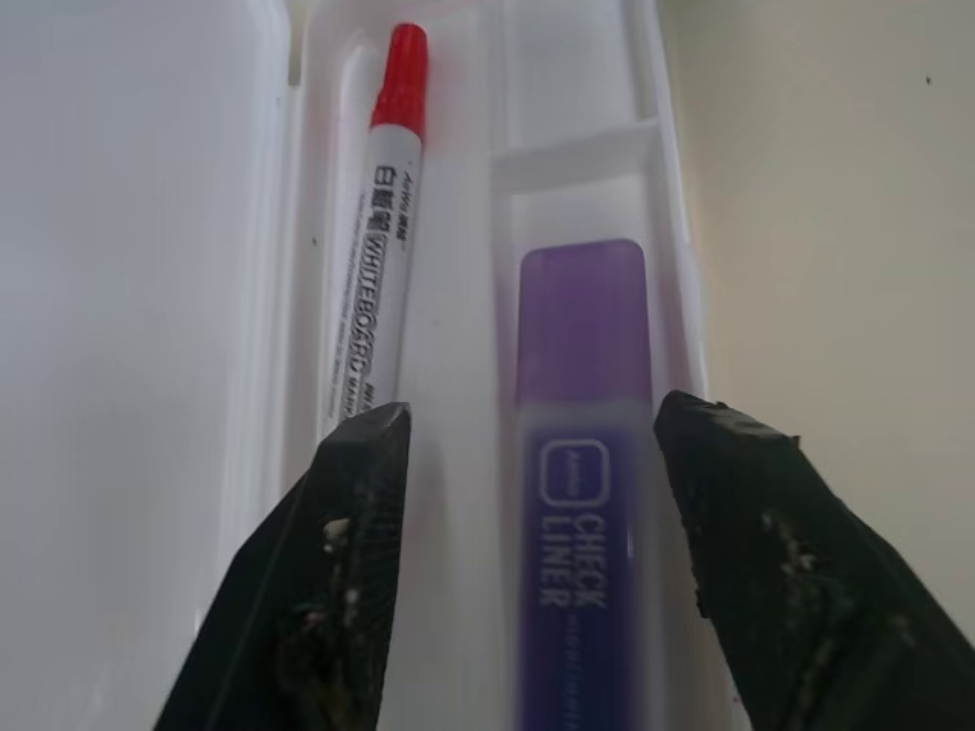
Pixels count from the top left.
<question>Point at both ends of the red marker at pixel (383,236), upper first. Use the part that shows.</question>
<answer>(410,24) and (359,427)</answer>
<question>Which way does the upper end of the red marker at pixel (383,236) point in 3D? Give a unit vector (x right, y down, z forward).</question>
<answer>(0.09, -0.98, 0.16)</answer>
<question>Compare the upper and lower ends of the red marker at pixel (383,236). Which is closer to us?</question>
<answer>lower</answer>
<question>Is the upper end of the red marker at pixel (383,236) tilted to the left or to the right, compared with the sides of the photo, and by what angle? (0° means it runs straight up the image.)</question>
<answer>7 degrees right</answer>
